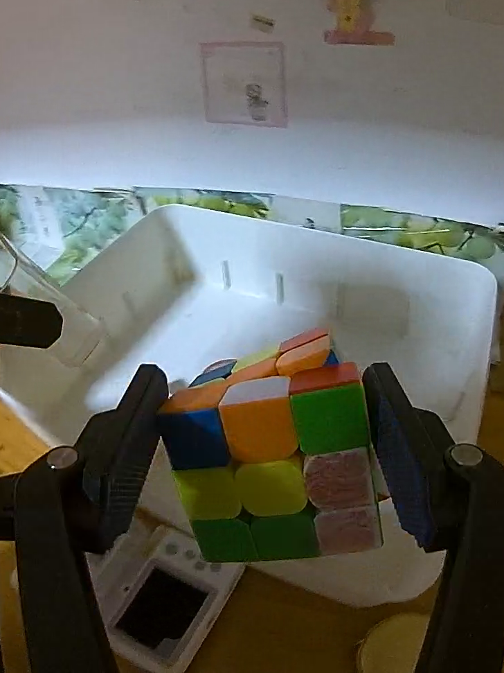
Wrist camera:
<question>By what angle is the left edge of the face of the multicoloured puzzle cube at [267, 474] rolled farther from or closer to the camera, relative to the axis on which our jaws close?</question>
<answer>7° farther</answer>
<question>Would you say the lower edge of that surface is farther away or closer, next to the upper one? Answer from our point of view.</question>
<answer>Farther away</answer>
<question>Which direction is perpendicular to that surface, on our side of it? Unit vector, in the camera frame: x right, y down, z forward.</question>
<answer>x=-0.15, y=0.26, z=-0.95</answer>
